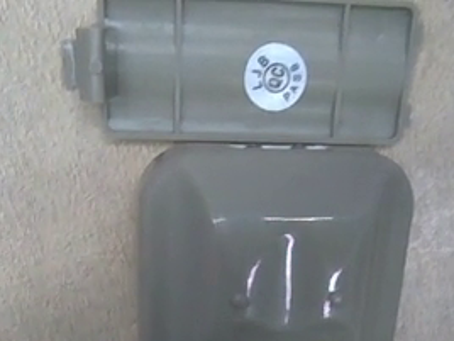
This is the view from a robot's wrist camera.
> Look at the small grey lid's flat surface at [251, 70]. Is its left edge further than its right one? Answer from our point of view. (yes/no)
No.
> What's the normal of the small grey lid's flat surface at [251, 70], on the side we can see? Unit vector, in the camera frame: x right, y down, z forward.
[0.19, 0.14, -0.97]
